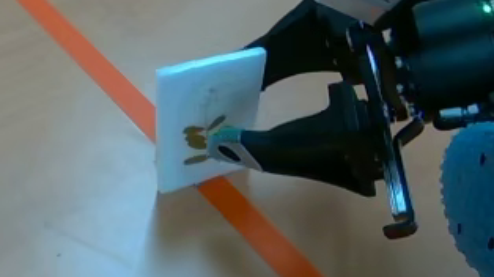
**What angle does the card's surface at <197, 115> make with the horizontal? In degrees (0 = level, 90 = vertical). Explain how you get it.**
Normal (right, down, forward): (0.46, 0.62, -0.63)
Up: (0.14, -0.62, -0.77)
Result: 80 degrees.

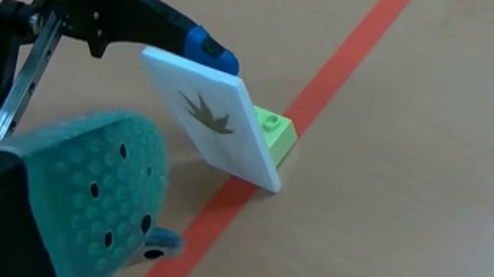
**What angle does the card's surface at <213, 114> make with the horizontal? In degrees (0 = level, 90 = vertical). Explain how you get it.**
Normal (right, down, forward): (-0.56, 0.73, -0.38)
Up: (-0.26, -0.50, -0.82)
Result: 85 degrees.

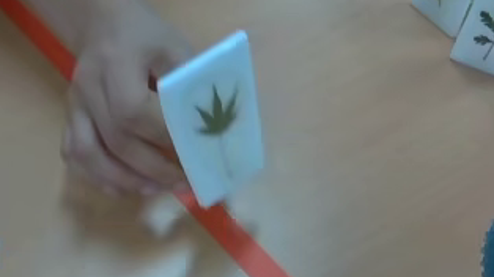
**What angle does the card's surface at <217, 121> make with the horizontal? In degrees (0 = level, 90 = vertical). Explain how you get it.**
Normal (right, down, forward): (0.68, 0.45, -0.58)
Up: (0.10, -0.71, -0.70)
Result: 81 degrees.

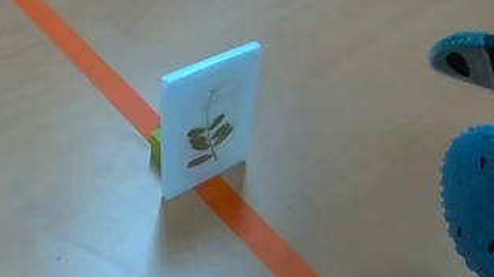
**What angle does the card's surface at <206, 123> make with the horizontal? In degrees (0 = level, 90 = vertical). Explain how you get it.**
Normal (right, down, forward): (0.60, 0.60, -0.53)
Up: (0.14, -0.62, -0.77)
Result: 83 degrees.

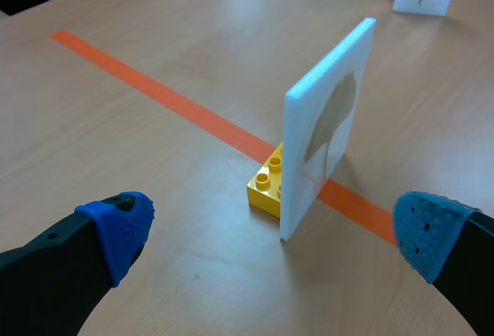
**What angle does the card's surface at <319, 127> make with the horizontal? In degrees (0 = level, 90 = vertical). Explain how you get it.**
Normal (right, down, forward): (0.81, 0.38, -0.44)
Up: (-0.07, -0.63, -0.78)
Result: 87 degrees.

